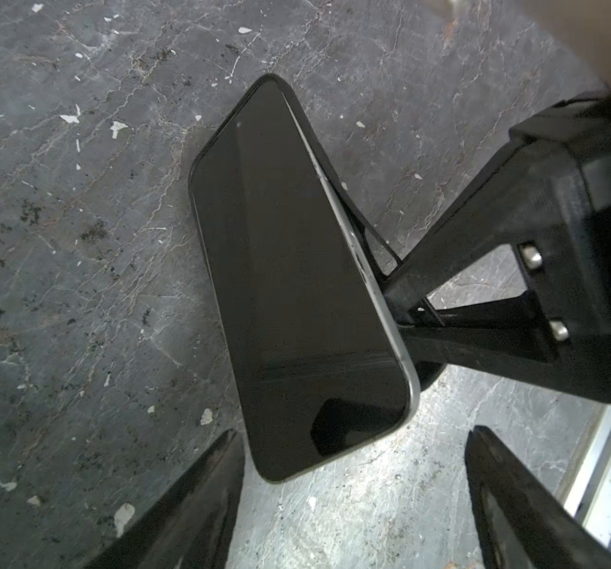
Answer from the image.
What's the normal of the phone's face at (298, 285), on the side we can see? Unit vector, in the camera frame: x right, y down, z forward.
(-0.66, -0.11, -0.74)
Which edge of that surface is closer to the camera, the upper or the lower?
Lower
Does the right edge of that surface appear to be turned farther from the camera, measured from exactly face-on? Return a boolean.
False
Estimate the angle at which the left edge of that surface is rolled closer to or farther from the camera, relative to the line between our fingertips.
Farther by 33 deg
